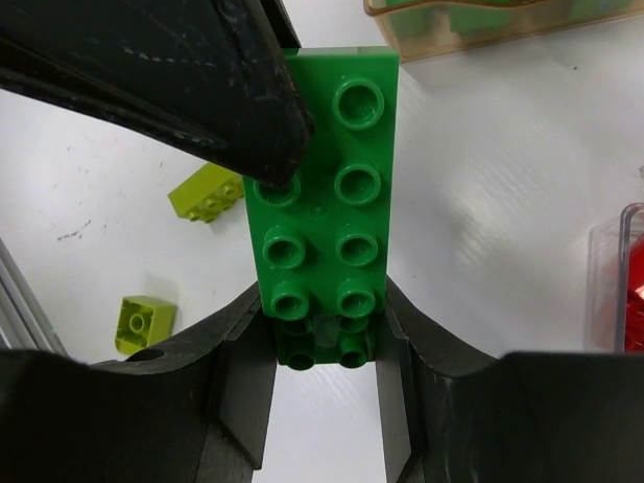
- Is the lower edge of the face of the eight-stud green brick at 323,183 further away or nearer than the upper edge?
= further away
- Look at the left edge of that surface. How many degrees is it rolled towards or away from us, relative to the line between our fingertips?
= towards by 3°
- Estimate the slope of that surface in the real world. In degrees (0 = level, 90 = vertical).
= 43°
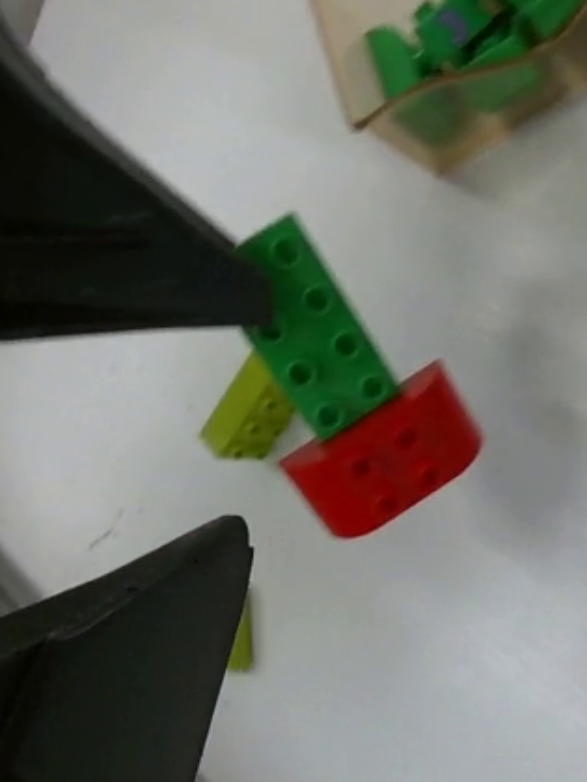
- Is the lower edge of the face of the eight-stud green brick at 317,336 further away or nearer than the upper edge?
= further away
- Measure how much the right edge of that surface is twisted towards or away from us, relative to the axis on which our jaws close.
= away by 17°
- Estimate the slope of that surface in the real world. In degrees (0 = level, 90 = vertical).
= 50°
